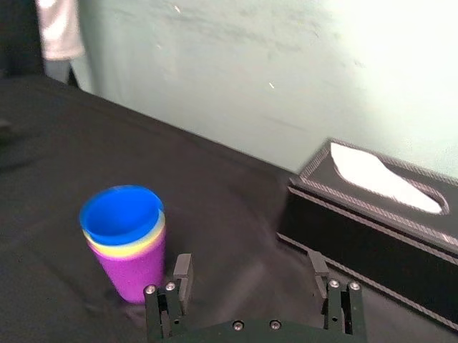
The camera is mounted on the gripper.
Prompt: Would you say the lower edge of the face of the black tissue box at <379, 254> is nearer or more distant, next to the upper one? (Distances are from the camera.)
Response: More distant

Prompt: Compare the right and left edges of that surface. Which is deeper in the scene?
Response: Left

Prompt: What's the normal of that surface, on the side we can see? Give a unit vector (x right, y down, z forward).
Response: (-0.58, 0.46, -0.67)

